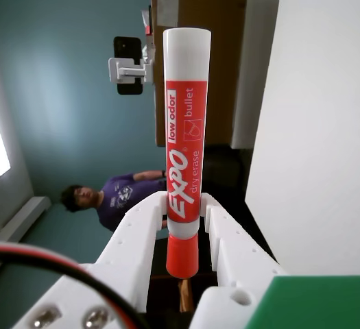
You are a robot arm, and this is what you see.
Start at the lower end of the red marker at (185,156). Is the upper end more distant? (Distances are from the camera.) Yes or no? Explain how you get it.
Ends: upper (187,28); lower (183,278)
Axis, lower to upper (right, down, forward): (0.01, -0.92, -0.40)
Result: No
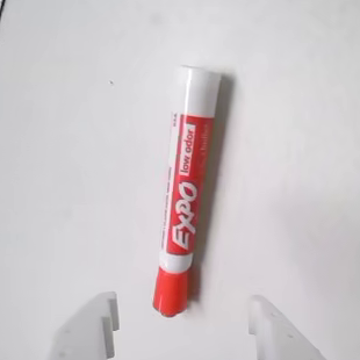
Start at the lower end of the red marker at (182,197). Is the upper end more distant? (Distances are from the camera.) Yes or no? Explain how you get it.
Ends: upper (199,69); lower (166,316)
Axis, lower to upper (right, down, forward): (0.13, -0.95, -0.29)
Result: No
